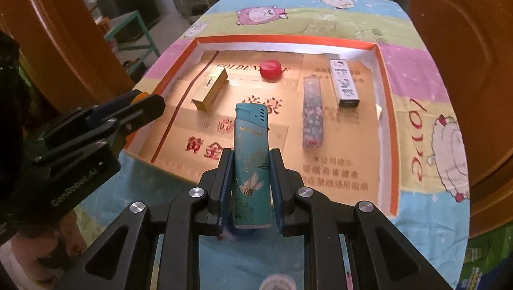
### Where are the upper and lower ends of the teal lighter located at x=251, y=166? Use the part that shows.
x=251, y=103 and x=252, y=228

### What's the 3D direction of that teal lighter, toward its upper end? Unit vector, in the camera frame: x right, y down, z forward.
(-0.02, -0.94, 0.35)

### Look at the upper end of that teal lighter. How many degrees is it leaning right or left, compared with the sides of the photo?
1° left

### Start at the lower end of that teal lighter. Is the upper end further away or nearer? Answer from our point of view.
further away

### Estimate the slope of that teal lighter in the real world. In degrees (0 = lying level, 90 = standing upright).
9°

